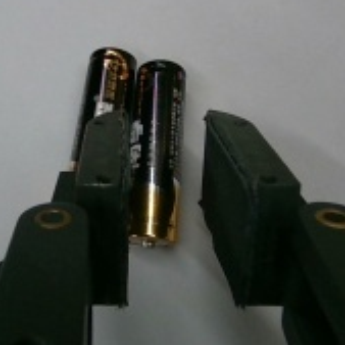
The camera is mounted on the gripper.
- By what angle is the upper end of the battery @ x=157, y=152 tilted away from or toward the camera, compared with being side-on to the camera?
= 23° away
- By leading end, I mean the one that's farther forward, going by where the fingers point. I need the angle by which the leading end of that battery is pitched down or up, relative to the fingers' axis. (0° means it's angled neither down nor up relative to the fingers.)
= 47° up
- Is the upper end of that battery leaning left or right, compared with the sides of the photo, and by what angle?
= 3° right
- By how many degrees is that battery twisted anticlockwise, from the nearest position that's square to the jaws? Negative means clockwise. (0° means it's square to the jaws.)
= -6
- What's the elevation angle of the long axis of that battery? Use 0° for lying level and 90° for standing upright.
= 2°
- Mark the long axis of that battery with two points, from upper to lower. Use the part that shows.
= x=162, y=60 and x=151, y=246
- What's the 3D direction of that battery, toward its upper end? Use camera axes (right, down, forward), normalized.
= x=0.05, y=-0.94, z=0.33
